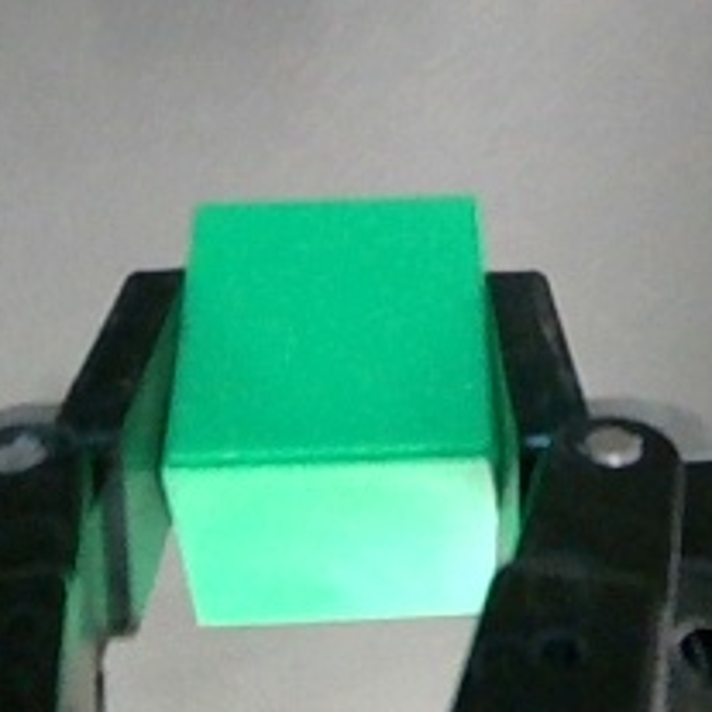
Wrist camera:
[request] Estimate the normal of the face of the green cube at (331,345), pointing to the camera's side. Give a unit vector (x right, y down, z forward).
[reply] [-0.02, -0.59, -0.81]
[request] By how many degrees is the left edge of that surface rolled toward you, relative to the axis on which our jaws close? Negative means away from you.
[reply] 2
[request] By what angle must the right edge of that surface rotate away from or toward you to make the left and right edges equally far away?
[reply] turn it away from me by 3 deg
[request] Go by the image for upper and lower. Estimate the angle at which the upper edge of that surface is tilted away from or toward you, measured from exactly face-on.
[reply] away by 37 deg
